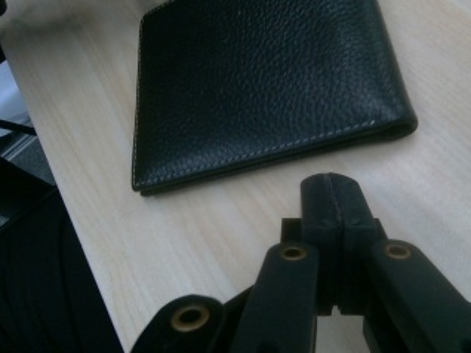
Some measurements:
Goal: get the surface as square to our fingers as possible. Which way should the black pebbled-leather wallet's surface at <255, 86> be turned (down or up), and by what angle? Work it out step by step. Normal (right, down, forward): [-0.42, -0.30, -0.86]
Fingers: [0.17, -0.30, 0.94]
Result: Turn it down by 35°
